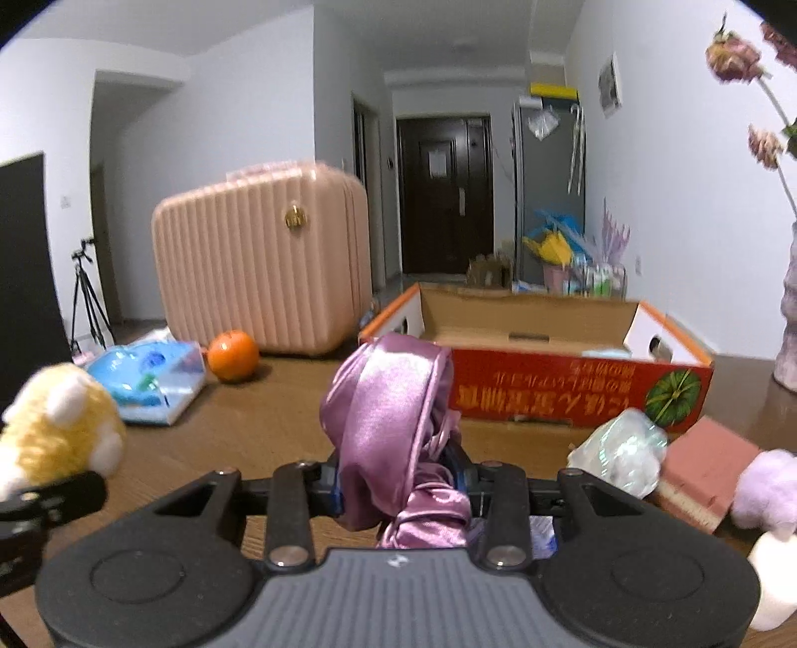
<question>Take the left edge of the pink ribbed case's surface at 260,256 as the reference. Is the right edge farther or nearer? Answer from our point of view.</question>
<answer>nearer</answer>
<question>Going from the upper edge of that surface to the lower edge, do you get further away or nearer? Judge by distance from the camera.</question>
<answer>further away</answer>
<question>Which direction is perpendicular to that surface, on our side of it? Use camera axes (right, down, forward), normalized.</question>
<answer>[-0.21, 0.31, -0.93]</answer>
